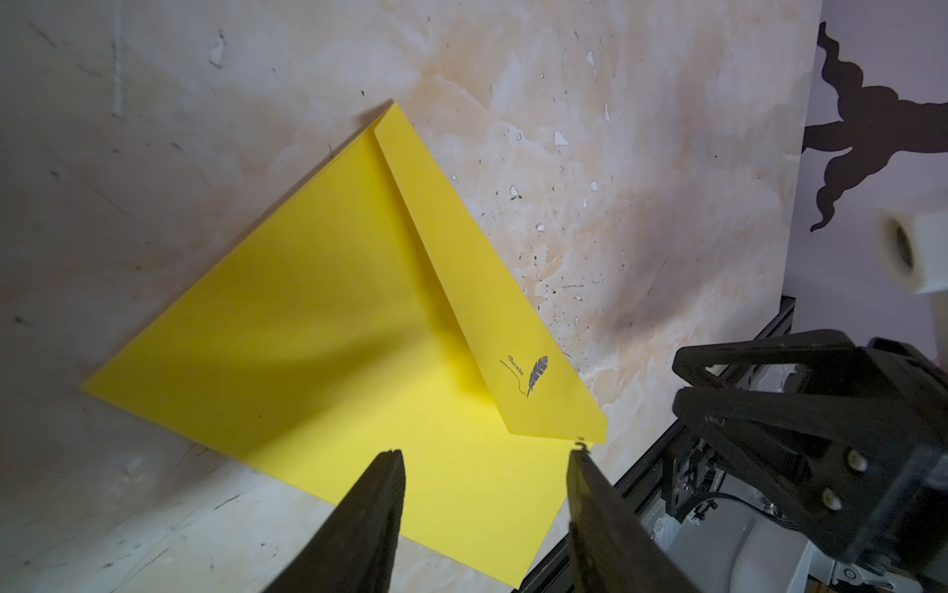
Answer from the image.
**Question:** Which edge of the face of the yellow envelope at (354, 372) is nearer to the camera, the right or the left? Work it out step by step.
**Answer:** Normal (right, down, forward): (0.59, 0.20, -0.78)
Result: left

